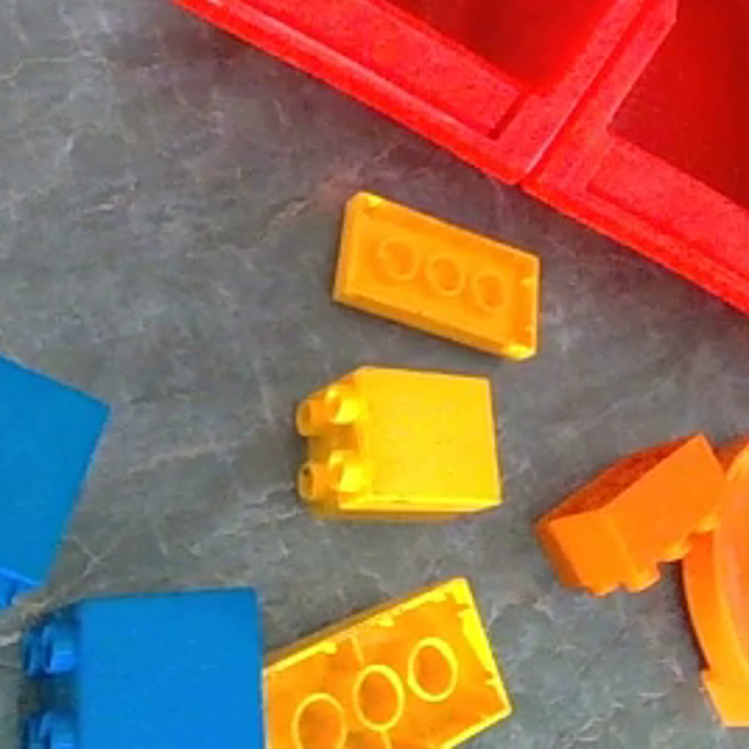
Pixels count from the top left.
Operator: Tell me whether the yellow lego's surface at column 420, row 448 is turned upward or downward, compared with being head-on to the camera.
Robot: Up
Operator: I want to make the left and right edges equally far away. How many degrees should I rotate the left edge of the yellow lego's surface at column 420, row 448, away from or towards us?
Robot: Turn it away from us by 32°
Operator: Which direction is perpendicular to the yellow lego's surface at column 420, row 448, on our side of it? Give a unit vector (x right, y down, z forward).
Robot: [0.48, -0.23, -0.84]
